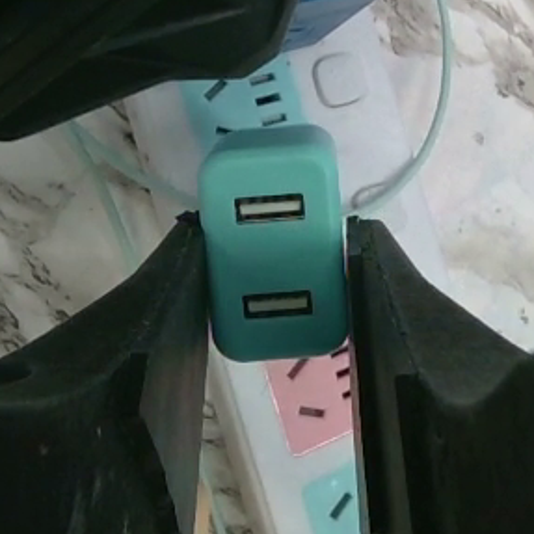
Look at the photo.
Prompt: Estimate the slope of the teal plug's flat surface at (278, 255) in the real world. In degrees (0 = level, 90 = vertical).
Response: 20°

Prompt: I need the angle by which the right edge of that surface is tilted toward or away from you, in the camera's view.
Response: 3° toward

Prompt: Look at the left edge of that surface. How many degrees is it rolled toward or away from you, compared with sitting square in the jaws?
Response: 1° toward

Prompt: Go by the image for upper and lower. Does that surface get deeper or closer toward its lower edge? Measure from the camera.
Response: deeper

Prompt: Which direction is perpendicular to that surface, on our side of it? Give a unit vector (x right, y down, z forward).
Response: [-0.06, 0.18, -0.98]

